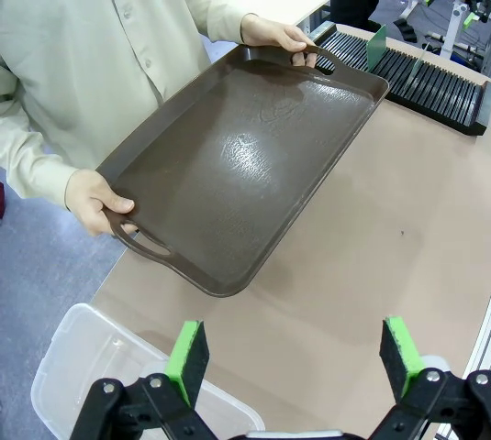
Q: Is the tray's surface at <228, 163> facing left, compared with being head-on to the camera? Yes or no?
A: Yes.
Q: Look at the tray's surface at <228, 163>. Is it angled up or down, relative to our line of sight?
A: Up.
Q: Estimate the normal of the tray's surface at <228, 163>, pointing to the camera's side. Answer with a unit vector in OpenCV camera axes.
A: (-0.22, -0.47, -0.85)
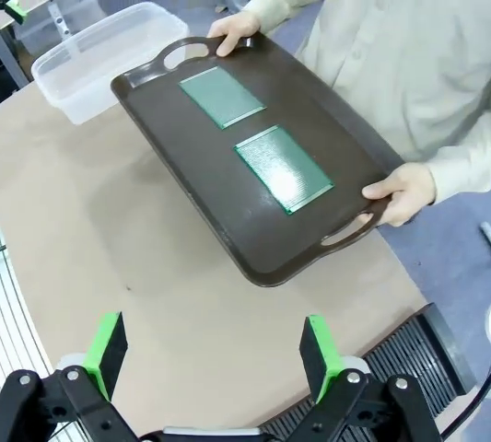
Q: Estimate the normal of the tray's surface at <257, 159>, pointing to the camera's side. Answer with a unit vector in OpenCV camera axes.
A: (0.08, -0.39, -0.92)
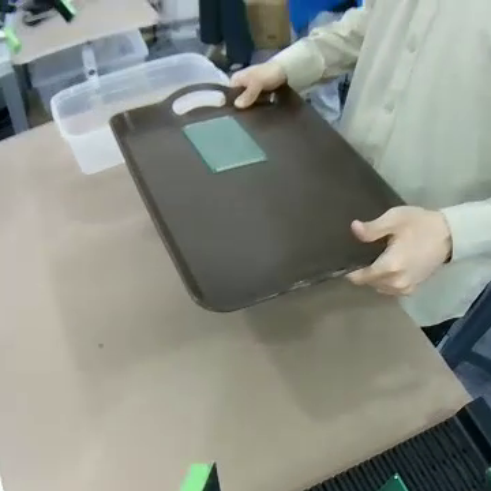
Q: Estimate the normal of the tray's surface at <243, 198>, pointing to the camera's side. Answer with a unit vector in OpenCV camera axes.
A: (0.05, -0.70, -0.71)
